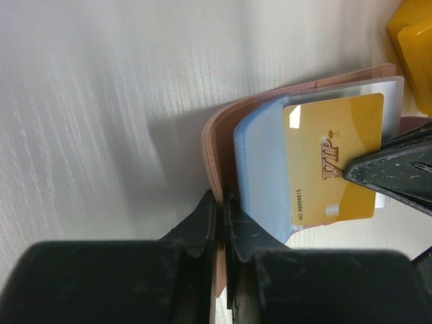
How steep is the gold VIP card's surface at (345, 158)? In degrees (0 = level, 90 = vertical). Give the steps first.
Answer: Normal (right, down, forward): [-0.05, 0.35, -0.93]
Up: [0.48, 0.24, -0.85]
Result: 32°.
